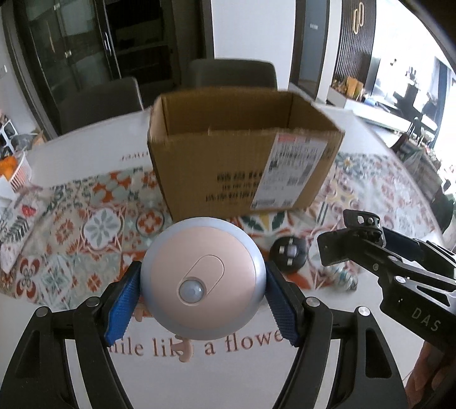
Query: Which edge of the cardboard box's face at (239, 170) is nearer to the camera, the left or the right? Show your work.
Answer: Normal (right, down, forward): x=0.18, y=0.79, z=-0.59
Result: left
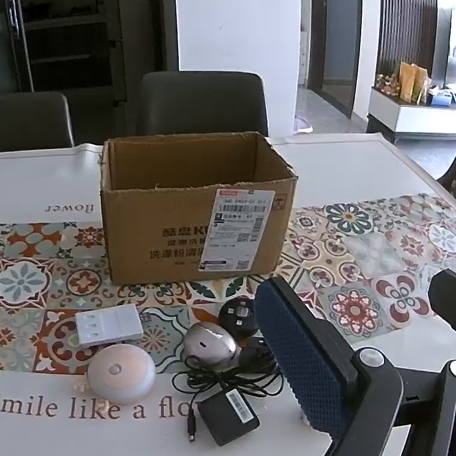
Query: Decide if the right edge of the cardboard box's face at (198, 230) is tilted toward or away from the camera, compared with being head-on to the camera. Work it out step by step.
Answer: Normal (right, down, forward): x=0.23, y=0.61, z=-0.76
Result: away
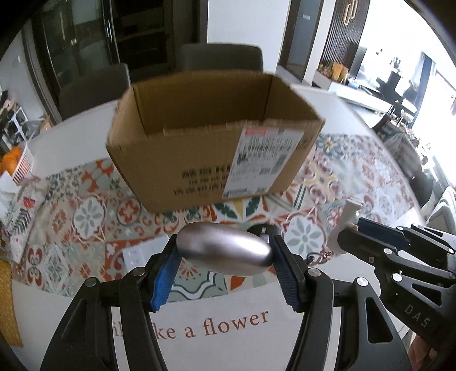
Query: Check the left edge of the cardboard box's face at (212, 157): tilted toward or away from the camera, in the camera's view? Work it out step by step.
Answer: Normal (right, down, forward): x=0.22, y=0.82, z=-0.53
Result: toward
